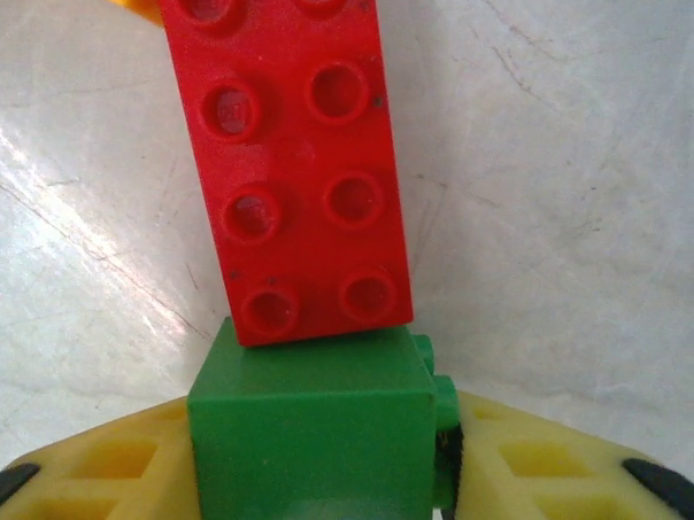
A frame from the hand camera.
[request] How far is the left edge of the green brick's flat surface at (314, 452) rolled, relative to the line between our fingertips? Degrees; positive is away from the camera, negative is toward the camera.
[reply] 1
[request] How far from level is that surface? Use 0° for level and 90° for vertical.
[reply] 3 degrees.
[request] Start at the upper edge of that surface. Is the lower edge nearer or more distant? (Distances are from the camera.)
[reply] More distant.
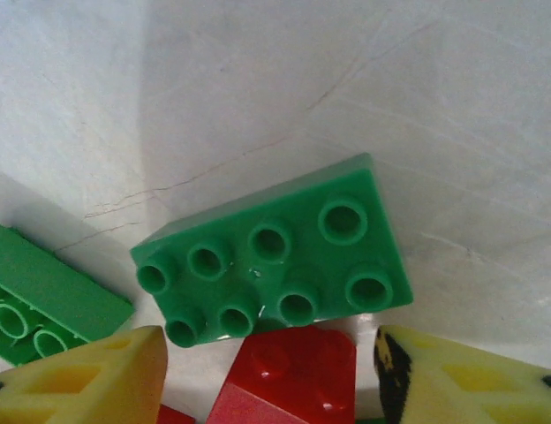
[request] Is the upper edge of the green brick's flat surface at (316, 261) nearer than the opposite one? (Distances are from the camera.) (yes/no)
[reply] Yes.
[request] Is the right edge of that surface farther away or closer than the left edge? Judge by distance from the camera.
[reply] Closer.
